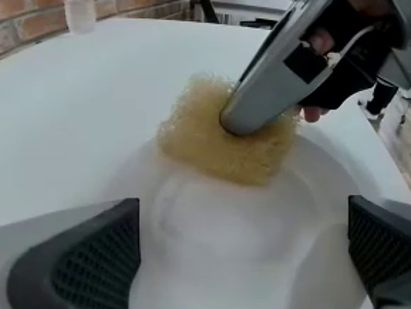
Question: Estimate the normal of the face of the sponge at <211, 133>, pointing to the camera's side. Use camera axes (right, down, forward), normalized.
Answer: x=-0.04, y=0.14, z=-0.99

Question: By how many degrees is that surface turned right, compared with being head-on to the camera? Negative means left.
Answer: -1

